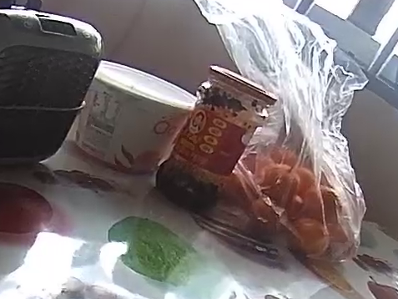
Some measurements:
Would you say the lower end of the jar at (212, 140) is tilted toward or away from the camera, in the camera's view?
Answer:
away
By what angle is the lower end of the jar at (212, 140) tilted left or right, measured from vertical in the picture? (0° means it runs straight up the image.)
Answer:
28° left
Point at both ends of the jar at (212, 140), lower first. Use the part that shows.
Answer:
(179, 204) and (245, 78)
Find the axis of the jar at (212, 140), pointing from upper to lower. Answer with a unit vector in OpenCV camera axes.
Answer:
[-0.43, 0.87, 0.23]
